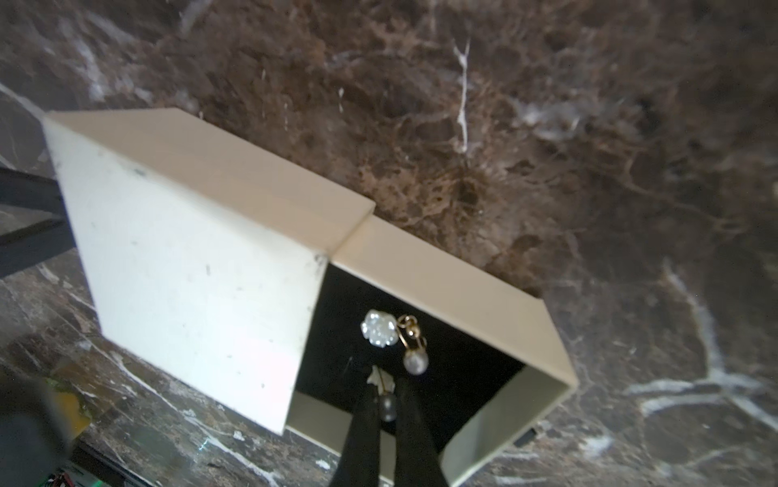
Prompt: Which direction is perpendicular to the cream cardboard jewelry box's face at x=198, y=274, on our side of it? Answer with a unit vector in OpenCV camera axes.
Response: x=-0.25, y=0.42, z=-0.87

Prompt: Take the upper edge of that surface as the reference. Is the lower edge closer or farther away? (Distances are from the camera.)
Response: Farther away.

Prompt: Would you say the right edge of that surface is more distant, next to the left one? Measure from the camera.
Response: No.

